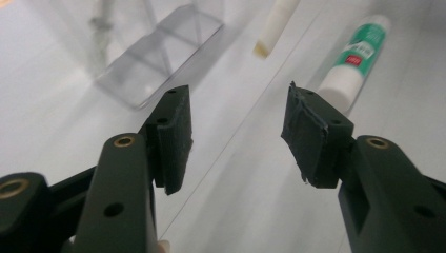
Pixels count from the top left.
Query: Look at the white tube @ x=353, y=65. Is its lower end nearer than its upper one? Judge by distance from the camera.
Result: Yes.
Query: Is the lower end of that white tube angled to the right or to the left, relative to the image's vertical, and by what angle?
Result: To the left by 30 degrees.
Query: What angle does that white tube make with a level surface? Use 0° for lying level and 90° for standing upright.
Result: 1 degree.
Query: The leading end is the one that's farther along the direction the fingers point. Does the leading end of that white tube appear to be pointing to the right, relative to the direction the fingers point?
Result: Yes.
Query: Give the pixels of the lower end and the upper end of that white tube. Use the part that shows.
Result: x=329, y=107 and x=382, y=15
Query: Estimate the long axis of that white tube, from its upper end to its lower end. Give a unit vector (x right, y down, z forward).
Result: [-0.58, 0.73, -0.35]
